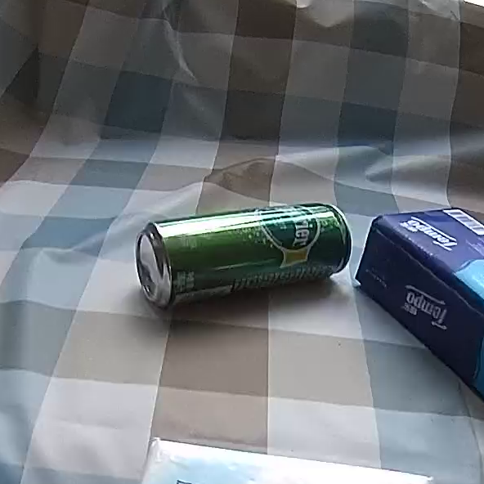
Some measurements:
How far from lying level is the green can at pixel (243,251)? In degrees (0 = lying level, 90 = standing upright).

0°

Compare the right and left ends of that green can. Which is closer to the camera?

left

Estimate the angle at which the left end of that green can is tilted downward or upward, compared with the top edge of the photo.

9° down

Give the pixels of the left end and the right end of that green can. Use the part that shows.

(137,271) and (350,236)

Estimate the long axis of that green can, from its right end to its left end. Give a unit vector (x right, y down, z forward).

[-0.89, 0.14, -0.44]

